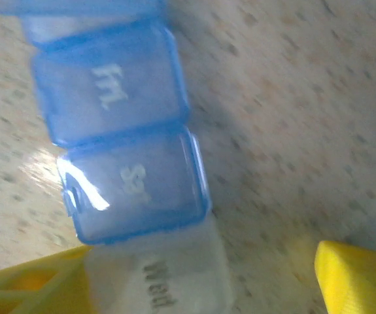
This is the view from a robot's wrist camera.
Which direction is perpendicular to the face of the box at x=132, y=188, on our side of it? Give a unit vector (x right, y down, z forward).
(-0.13, 0.09, -0.99)

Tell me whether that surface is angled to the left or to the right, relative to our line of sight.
Left

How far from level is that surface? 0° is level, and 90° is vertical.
2°

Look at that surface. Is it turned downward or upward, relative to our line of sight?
Down

